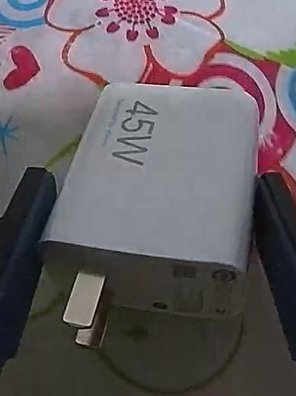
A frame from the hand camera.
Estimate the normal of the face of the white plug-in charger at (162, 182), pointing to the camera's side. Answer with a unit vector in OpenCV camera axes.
x=-0.06, y=-0.56, z=-0.83

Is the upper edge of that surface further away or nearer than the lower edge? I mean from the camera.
further away

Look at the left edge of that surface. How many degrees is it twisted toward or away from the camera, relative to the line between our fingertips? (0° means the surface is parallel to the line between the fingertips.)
away from the camera by 4 degrees

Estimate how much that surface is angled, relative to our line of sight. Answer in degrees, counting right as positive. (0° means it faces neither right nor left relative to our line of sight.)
-2

